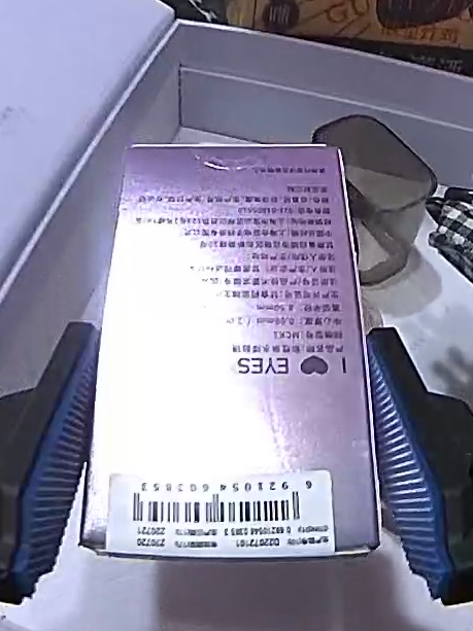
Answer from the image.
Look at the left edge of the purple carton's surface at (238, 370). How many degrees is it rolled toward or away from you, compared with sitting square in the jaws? 0°
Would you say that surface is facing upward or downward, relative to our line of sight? up
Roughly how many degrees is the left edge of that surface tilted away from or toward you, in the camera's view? toward by 2°
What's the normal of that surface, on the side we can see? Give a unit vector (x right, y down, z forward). (0.04, -0.45, -0.89)
